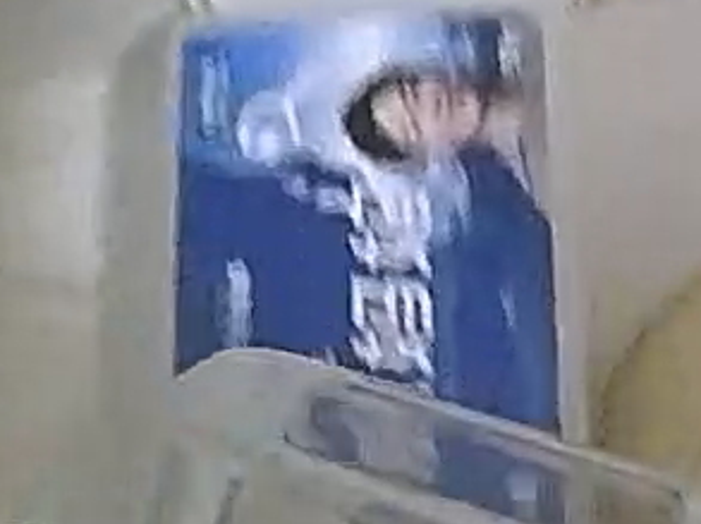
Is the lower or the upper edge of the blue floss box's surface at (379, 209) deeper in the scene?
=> The upper edge
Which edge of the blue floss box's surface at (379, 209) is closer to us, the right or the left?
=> The right edge
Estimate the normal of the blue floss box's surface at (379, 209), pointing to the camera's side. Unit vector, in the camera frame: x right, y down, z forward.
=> x=-0.17, y=-0.21, z=-0.96
